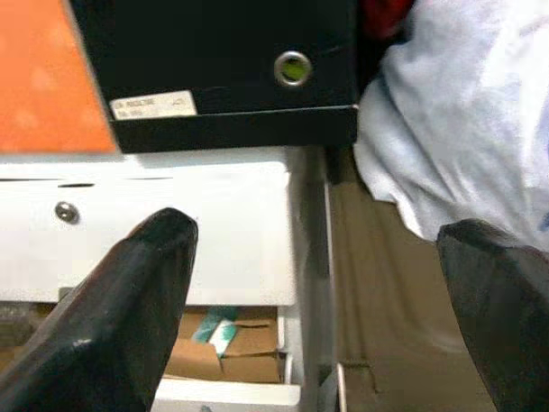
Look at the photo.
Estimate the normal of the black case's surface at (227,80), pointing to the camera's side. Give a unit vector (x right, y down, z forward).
(-0.14, 0.57, -0.81)

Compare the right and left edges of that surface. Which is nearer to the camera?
The right edge.

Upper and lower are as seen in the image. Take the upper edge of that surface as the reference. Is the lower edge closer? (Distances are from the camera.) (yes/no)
No.

